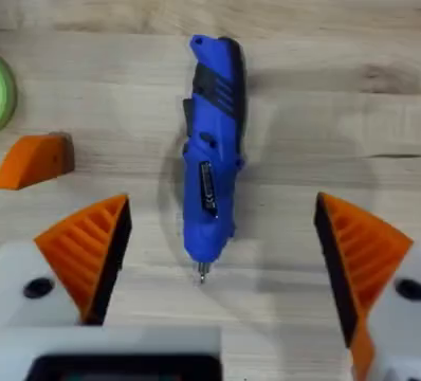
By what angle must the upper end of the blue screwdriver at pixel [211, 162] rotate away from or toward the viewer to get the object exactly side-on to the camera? Turn it 3 deg away from the viewer
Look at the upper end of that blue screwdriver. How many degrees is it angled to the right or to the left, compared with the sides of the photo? 6 deg to the right
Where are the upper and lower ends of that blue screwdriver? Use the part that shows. [224, 37] and [198, 282]
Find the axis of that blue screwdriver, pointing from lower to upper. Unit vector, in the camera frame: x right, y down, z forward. (0.10, -0.99, -0.11)
